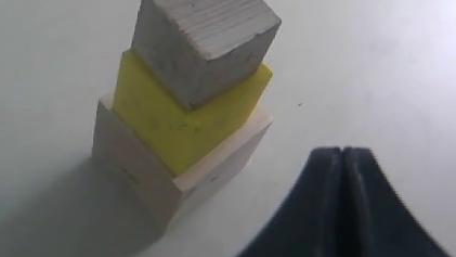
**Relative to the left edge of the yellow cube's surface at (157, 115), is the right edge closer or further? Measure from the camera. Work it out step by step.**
Normal (right, down, forward): x=-0.69, y=0.52, z=-0.50
Result: closer

